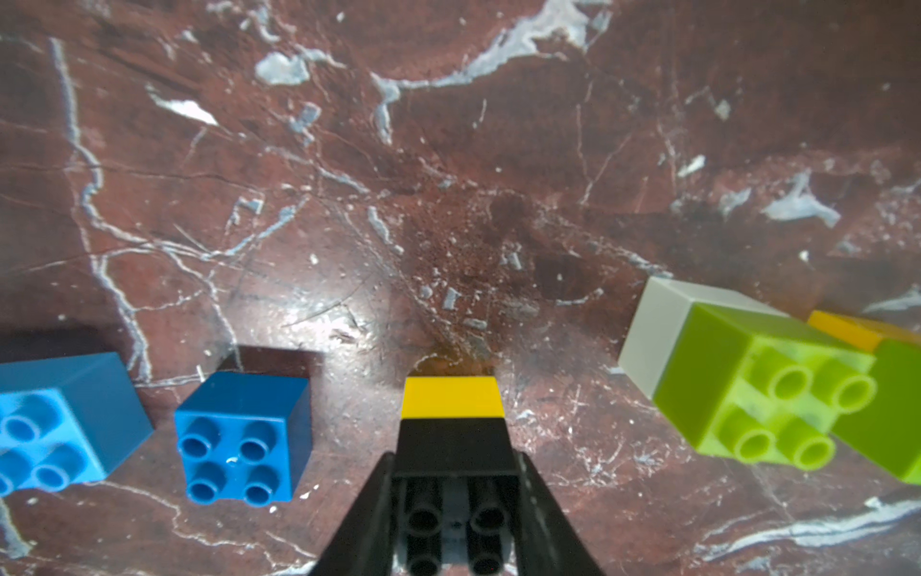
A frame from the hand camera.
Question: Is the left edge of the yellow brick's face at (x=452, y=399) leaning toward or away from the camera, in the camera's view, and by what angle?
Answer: 1° toward

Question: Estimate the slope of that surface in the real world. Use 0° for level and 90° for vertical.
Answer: 88°

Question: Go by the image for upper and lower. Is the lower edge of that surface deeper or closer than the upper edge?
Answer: closer

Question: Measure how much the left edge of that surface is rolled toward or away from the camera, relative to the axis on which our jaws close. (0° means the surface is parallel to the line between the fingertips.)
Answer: 1° toward

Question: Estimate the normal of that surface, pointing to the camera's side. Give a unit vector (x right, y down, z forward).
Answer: (0.02, -0.93, -0.38)

